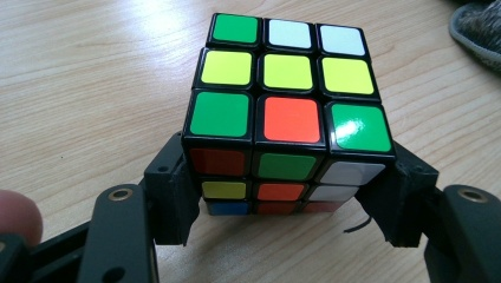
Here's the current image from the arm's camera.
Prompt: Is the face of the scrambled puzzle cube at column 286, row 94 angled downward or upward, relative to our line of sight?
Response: up

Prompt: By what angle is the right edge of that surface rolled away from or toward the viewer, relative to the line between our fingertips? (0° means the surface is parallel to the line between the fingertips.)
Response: away by 5 deg

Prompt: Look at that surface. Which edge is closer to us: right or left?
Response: left

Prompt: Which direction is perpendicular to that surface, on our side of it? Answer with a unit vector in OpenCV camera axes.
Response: x=0.08, y=-0.50, z=-0.86

